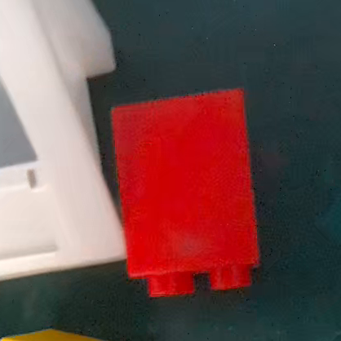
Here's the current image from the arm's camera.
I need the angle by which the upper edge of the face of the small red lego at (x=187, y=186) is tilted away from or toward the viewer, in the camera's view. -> Away by 9°.
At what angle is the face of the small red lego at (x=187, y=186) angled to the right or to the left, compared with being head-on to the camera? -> Left by 6°.
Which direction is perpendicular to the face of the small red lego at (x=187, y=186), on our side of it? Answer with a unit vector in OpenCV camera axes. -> (-0.13, -0.17, -0.98)
